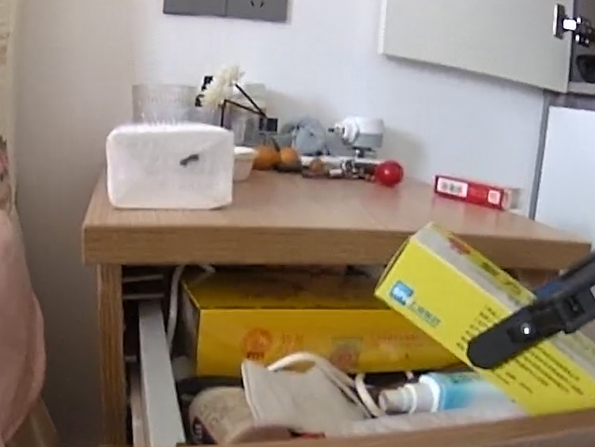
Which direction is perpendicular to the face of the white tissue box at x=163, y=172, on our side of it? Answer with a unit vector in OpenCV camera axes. (0.27, 0.16, -0.95)
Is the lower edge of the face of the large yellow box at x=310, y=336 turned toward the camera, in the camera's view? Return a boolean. false
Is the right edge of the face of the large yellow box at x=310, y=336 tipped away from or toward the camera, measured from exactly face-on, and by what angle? away from the camera by 24 degrees
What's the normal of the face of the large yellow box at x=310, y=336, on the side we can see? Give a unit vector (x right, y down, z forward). (0.37, 0.12, -0.92)
